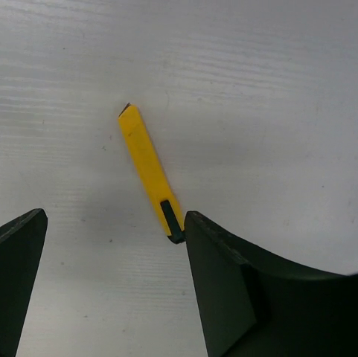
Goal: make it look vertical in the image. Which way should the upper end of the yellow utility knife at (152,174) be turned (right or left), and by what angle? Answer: turn it 23 deg right
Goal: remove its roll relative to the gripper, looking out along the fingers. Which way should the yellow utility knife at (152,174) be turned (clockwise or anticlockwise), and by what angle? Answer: turn it 26 deg clockwise
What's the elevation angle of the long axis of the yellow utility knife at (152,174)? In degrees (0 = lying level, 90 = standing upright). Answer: 1 deg
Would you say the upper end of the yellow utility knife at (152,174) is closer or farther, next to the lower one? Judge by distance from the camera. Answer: closer
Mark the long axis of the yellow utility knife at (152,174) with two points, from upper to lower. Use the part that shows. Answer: (122,106) and (181,242)
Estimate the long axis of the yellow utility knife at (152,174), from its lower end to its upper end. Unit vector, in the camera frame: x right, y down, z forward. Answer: (-0.32, -0.84, -0.44)
